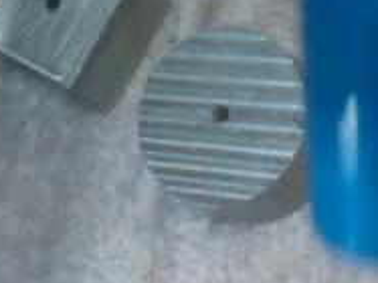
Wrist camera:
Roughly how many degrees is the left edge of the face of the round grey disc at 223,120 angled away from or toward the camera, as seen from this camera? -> 21 degrees away
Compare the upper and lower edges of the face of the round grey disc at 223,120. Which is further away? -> upper
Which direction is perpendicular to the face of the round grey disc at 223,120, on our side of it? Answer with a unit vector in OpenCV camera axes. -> (-0.38, -0.18, -0.91)
